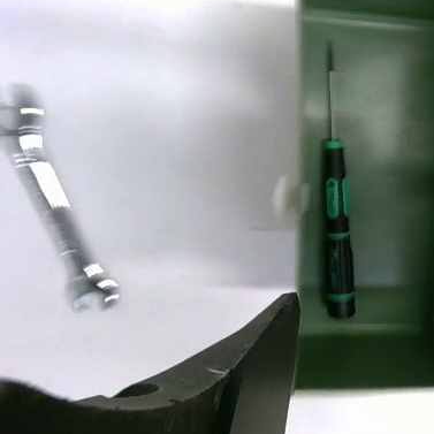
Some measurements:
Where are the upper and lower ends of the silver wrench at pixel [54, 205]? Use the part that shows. [0, 87] and [100, 310]
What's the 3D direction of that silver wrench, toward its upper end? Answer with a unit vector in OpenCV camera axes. x=-0.29, y=-0.94, z=-0.19
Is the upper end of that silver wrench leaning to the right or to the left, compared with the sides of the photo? to the left
